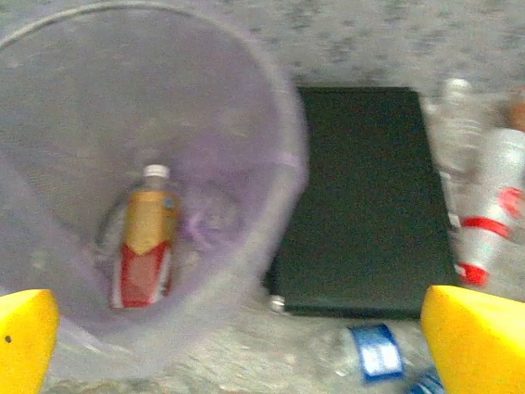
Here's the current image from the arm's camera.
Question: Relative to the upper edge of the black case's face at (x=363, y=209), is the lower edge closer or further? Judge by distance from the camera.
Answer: closer

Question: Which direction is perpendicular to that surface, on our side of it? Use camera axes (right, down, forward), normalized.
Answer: x=0.01, y=-0.38, z=-0.92

